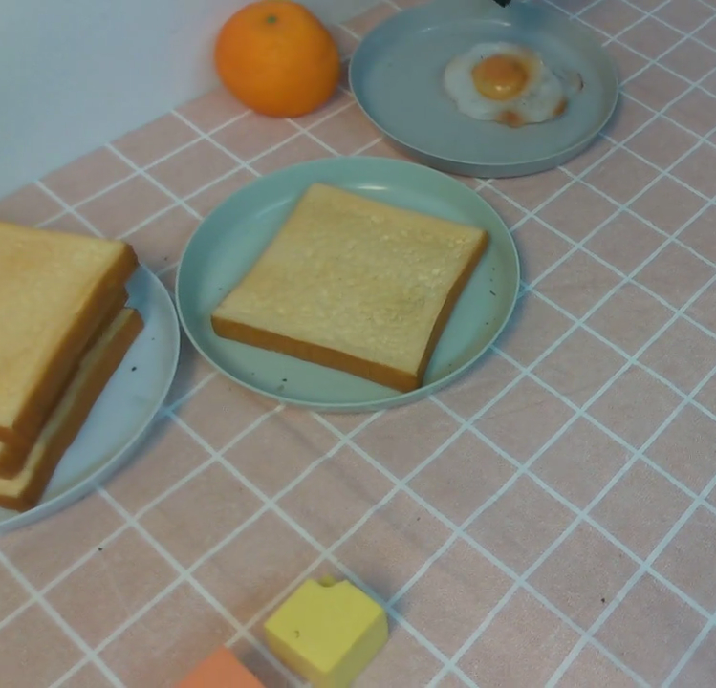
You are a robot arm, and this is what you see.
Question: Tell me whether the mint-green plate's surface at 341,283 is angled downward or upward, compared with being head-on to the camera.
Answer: Upward

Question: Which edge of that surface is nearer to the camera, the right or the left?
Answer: The right edge

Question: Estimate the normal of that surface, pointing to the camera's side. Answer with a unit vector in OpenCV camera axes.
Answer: (-0.10, -0.60, -0.79)

